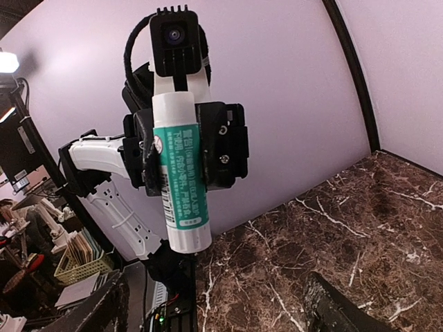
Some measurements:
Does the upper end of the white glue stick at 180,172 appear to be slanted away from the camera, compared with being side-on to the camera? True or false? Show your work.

Ends: upper 170,92; lower 193,252
Axis, lower to upper (right, down, forward): (-0.11, -0.98, -0.14)
Result: False

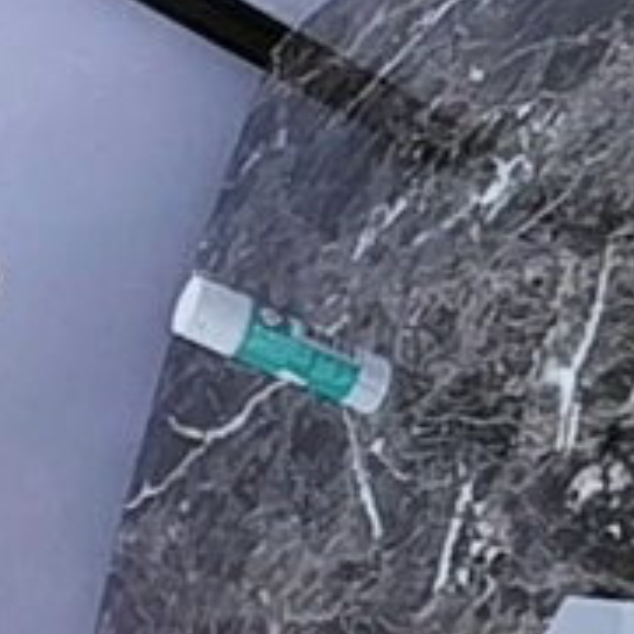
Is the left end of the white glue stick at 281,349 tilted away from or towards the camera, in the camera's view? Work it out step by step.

Ends: left 178,301; right 385,397
Axis, right to left (right, down, forward): (-0.85, -0.40, -0.35)
Result: Towards

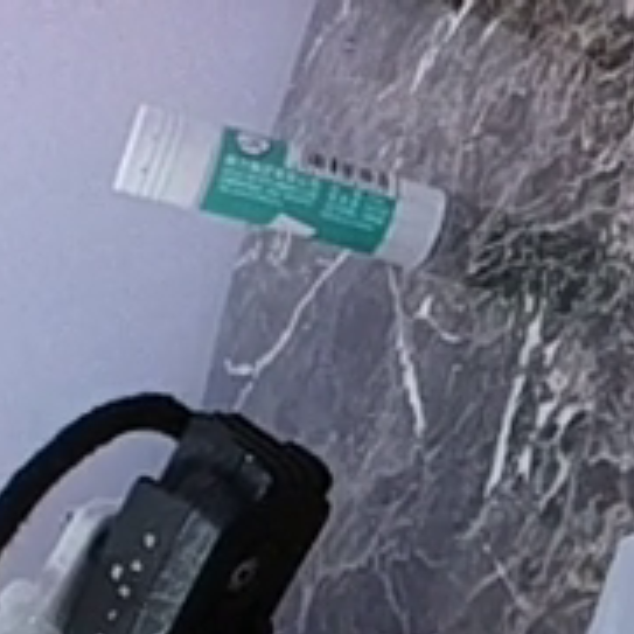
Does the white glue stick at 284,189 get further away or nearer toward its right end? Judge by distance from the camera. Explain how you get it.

Ends: right 440,235; left 125,148
Axis, left to right (right, down, forward): (0.94, 0.26, 0.21)
Result: Further away

